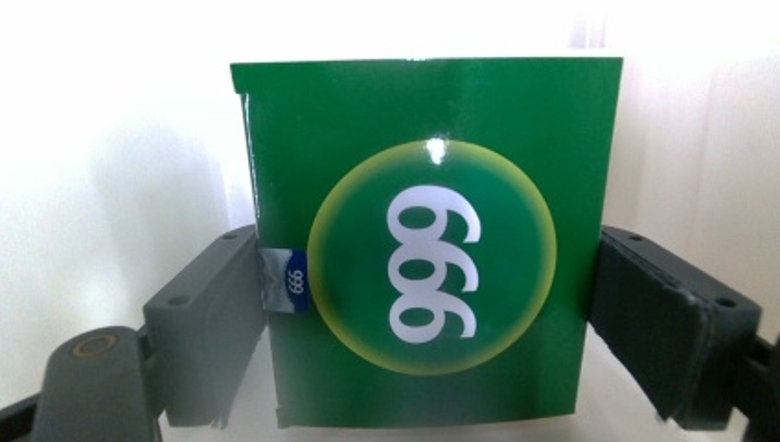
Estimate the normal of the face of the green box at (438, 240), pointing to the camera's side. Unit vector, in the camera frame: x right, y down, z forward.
(0.00, 0.27, -0.96)
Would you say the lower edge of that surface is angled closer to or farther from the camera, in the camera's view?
farther from the camera
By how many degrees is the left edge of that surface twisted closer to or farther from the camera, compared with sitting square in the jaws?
0 degrees
